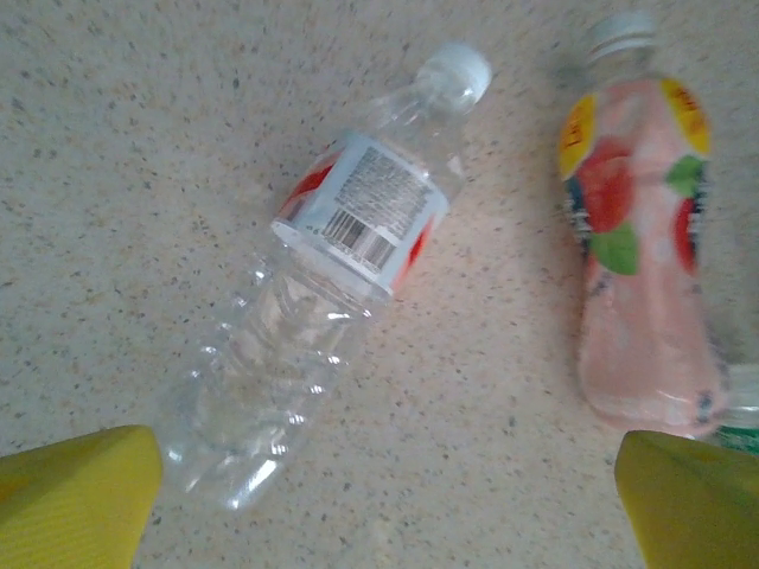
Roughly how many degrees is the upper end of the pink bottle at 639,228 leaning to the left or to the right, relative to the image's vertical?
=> left by 3 degrees
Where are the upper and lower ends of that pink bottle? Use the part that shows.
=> 625,13 and 650,432
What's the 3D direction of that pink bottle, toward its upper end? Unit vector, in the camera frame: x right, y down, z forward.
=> [-0.07, -1.00, -0.01]
